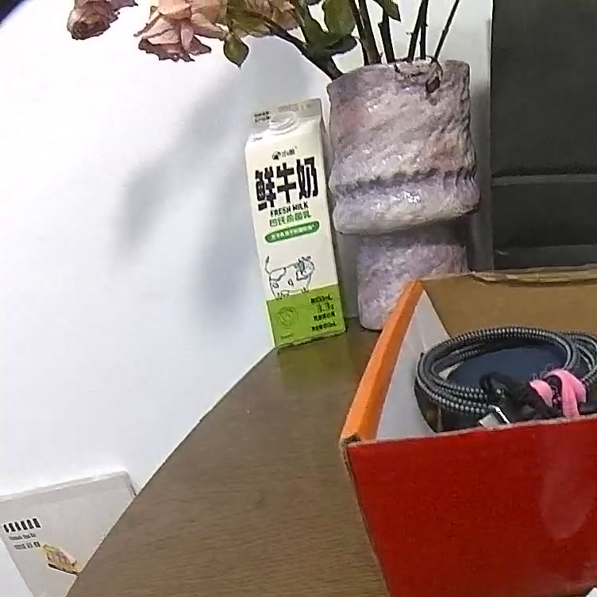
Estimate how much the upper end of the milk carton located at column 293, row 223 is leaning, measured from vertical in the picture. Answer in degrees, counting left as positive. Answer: 6
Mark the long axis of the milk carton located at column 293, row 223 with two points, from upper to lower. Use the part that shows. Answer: column 285, row 104 and column 310, row 342
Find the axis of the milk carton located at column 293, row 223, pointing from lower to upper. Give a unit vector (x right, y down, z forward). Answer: x=-0.20, y=-0.97, z=-0.15
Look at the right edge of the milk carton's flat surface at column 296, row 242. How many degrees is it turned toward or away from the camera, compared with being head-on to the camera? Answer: toward by 8 degrees
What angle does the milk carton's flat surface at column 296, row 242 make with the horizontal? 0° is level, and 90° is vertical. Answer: 89 degrees
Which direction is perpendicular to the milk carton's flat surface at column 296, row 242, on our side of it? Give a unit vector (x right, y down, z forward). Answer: x=-0.12, y=0.18, z=-0.98
